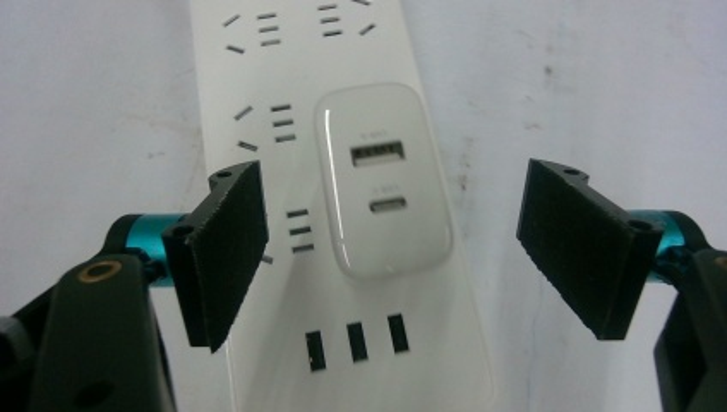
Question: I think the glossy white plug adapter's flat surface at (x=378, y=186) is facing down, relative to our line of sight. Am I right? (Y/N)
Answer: N

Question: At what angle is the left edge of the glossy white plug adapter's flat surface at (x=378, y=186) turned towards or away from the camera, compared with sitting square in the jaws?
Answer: 1° towards

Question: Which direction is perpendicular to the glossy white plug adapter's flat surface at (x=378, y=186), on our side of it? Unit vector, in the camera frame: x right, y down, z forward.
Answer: x=0.03, y=-0.23, z=-0.97

